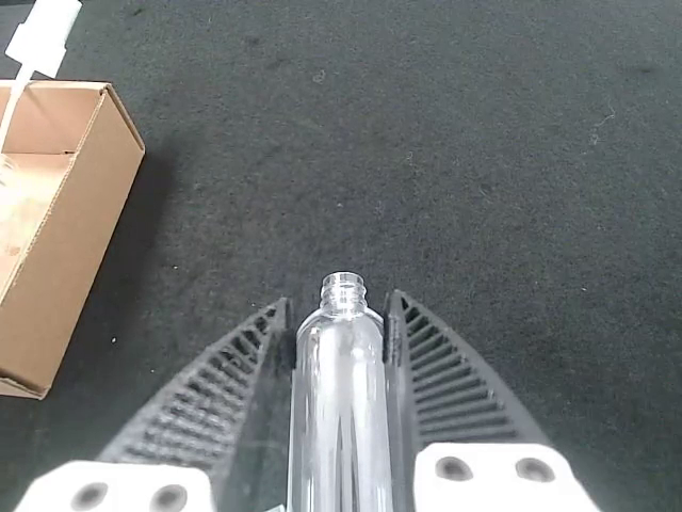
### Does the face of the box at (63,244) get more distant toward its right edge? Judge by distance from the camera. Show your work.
Normal (right, down, forward): x=0.99, y=0.07, z=-0.08
Result: yes

